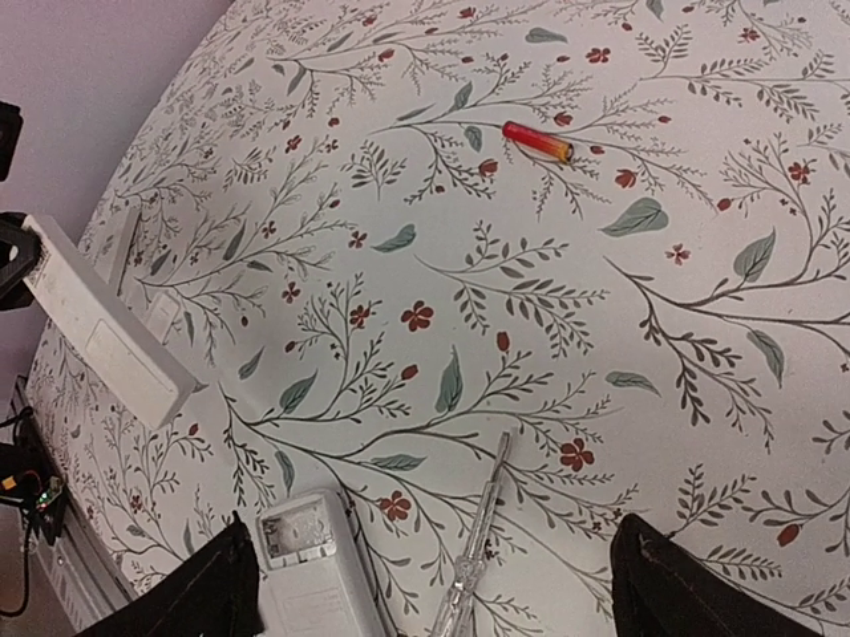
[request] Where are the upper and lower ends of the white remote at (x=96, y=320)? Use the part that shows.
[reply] (x=27, y=217) and (x=175, y=416)
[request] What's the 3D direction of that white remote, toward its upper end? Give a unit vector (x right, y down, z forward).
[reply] (-0.70, -0.71, -0.07)
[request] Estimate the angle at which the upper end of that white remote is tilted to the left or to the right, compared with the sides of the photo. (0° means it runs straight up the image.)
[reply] 37° to the left
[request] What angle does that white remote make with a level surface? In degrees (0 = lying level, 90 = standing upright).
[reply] 35°
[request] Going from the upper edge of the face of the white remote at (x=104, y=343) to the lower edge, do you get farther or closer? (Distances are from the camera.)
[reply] Farther
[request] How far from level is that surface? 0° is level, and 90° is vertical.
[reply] 35°
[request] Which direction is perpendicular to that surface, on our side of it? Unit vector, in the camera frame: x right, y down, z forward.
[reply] (-0.02, 0.13, -0.99)
